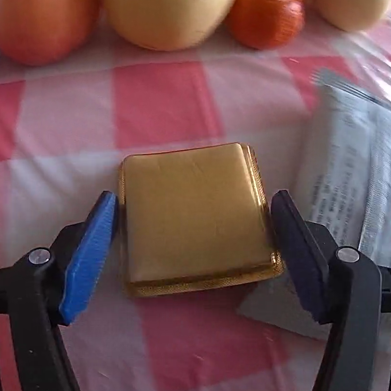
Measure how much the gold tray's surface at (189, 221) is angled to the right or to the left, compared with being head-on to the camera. To the left by 6°.
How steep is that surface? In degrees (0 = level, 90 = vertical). 11°.
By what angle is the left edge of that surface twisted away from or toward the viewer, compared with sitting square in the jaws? Away from the viewer by 5°.
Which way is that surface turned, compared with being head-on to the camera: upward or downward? Upward.
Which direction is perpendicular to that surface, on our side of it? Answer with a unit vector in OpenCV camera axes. x=-0.08, y=-0.39, z=-0.92
